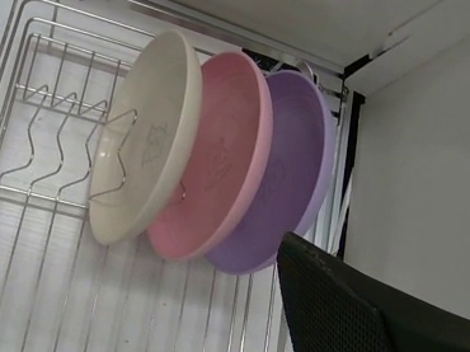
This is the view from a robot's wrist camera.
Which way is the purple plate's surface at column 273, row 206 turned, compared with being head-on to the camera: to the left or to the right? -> Left.
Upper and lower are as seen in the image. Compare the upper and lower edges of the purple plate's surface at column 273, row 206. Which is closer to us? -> The lower edge.
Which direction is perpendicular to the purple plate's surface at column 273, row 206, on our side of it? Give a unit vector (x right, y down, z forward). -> (-0.78, -0.37, -0.50)
